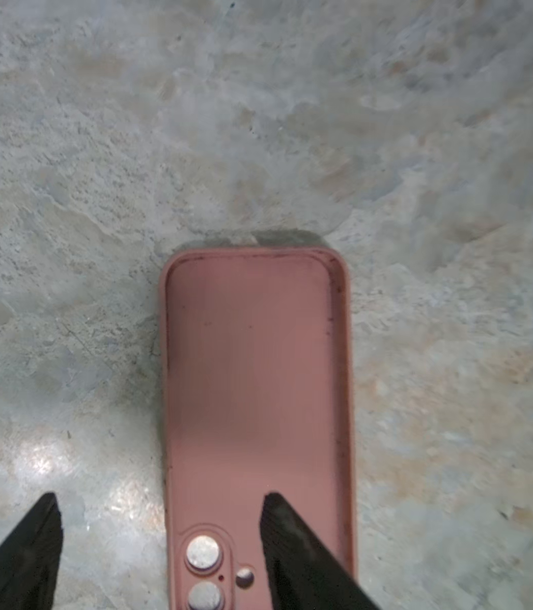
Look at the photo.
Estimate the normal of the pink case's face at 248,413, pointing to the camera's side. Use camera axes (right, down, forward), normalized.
x=0.29, y=-0.01, z=-0.96
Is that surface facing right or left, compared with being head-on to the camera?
right
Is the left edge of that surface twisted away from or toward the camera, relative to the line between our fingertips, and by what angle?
1° away
